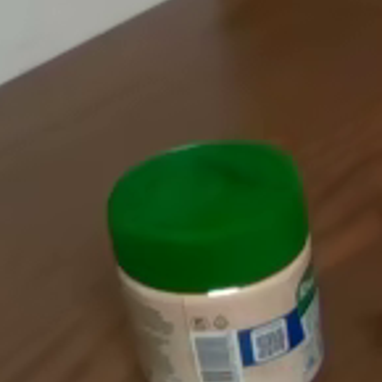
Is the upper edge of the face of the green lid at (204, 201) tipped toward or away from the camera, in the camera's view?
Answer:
Away from the camera.
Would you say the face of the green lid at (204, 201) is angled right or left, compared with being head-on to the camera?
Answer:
Left.
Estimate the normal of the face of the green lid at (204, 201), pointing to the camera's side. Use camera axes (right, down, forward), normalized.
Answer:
(-0.17, -0.79, -0.58)
